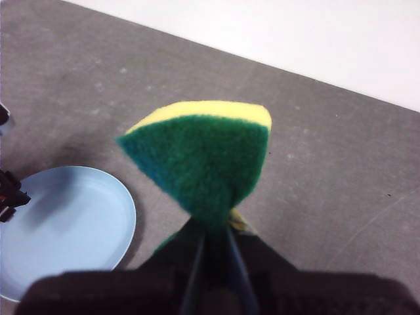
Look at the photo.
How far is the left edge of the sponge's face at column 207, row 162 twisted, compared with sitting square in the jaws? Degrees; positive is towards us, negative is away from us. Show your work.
Normal (right, down, forward): (0.05, 0.23, -0.97)
Line between the fingertips: (1.00, 0.01, -0.01)
Result: 4
